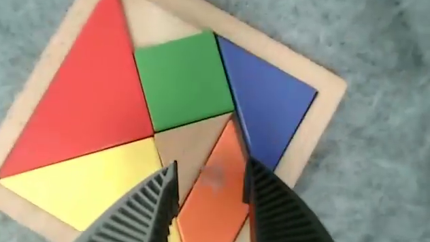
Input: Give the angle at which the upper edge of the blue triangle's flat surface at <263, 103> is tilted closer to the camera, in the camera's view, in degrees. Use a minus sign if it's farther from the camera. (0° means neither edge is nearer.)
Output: -9
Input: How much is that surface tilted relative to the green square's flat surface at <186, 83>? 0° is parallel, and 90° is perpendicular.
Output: 0°
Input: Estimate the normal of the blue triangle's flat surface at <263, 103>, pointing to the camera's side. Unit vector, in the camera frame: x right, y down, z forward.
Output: (0.00, -0.11, -0.99)
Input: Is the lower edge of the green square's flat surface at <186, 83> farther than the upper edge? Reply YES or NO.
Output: NO
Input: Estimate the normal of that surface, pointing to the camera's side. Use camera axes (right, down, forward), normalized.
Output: (0.00, -0.10, -0.99)
